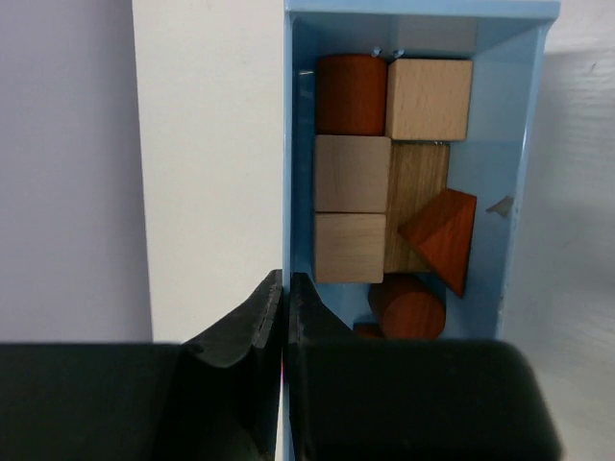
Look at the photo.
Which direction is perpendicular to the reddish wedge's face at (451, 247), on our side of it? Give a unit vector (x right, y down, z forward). [0.02, 0.22, -0.98]
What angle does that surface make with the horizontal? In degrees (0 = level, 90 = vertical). 37 deg
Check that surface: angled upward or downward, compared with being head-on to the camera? down
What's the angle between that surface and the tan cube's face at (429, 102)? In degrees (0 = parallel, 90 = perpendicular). 4 deg
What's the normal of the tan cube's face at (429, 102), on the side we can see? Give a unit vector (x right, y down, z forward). [0.09, 0.23, -0.97]
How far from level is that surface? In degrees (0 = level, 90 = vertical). 41 deg
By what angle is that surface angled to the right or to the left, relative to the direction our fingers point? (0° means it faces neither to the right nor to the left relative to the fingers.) 6 deg right
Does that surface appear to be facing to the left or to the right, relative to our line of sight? right
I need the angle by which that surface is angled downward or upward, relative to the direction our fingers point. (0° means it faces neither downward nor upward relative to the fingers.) 36 deg up
